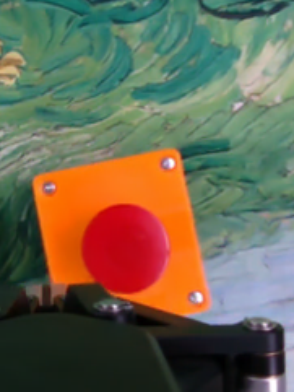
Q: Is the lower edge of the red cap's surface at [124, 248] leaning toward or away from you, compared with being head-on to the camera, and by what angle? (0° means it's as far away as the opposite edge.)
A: away by 5 degrees
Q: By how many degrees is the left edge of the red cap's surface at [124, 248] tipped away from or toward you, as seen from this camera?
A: toward by 2 degrees
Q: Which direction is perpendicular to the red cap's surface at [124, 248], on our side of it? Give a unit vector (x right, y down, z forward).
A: (0.06, 0.01, -1.00)
